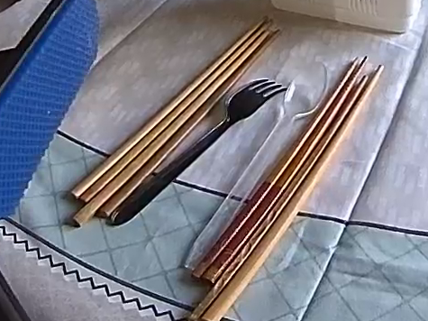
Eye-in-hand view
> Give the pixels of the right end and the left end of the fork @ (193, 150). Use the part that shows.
(274, 74) and (110, 222)
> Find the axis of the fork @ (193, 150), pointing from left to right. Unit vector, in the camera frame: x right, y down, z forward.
(0.65, -0.65, 0.40)
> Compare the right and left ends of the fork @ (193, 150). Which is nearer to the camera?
left
